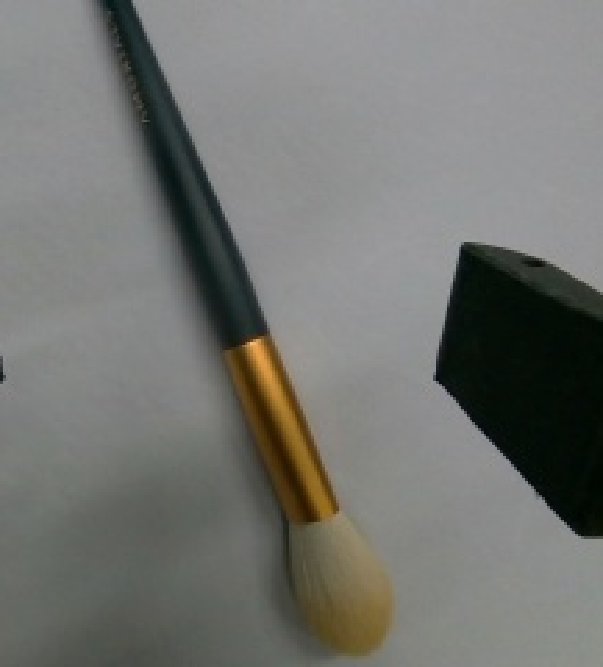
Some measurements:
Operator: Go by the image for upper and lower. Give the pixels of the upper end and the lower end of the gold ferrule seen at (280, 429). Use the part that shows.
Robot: (245, 343) and (316, 521)
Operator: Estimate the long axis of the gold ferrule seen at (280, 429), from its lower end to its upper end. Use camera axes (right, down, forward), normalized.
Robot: [-0.36, -0.93, -0.07]
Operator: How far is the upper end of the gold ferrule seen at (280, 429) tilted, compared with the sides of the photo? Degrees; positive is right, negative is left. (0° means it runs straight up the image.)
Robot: -22
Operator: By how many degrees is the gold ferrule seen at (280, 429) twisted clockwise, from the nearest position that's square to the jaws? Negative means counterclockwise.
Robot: -23
